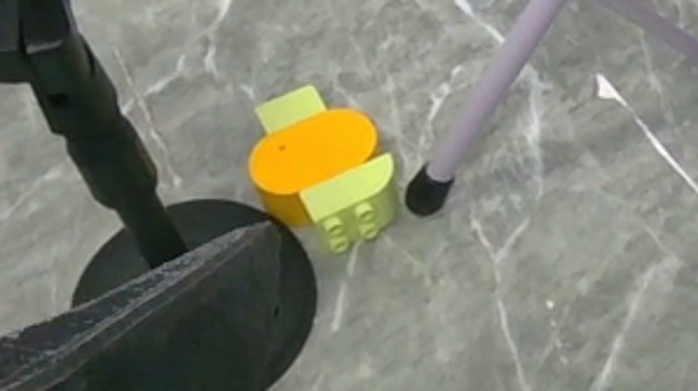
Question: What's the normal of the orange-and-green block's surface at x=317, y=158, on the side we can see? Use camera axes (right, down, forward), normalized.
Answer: x=-0.15, y=-0.51, z=-0.84

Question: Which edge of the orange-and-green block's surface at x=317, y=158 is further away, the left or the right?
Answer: the left edge

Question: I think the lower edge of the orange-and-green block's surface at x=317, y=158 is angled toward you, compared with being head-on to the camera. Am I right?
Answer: yes

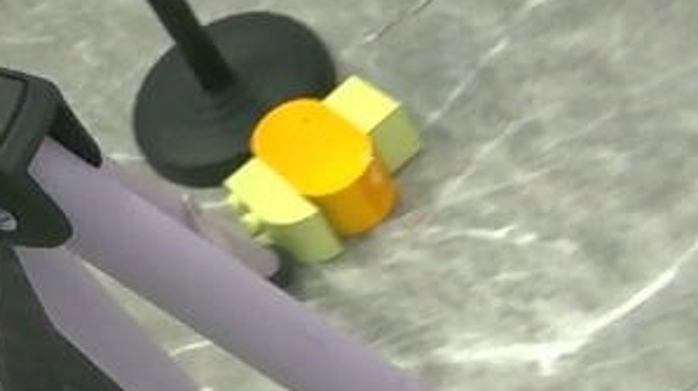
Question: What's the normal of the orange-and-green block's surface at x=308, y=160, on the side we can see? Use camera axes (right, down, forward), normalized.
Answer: x=-0.34, y=-0.52, z=-0.78

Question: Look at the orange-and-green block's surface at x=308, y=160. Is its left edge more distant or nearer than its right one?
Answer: more distant

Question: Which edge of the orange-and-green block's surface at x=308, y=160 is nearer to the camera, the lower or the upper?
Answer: the lower edge

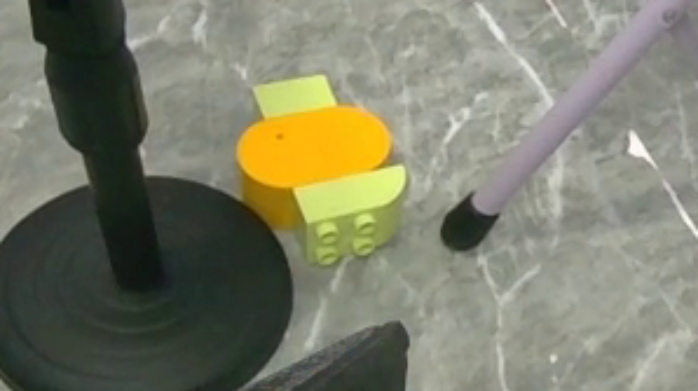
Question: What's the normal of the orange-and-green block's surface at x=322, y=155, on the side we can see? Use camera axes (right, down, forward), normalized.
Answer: x=0.02, y=-0.58, z=-0.81

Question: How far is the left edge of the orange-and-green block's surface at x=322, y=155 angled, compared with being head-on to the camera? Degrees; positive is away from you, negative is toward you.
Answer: 0

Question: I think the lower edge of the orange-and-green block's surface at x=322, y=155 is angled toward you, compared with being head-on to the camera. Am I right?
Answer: yes

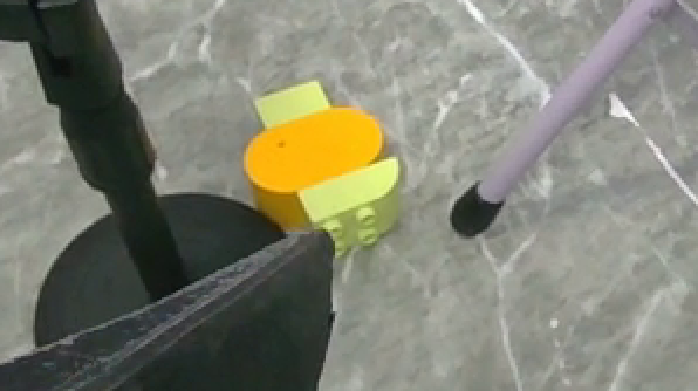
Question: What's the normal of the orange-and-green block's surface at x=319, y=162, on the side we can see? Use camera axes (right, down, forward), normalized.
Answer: x=-0.08, y=-0.54, z=-0.84

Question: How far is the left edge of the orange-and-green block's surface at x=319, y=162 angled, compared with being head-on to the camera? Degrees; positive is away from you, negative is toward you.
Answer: 7

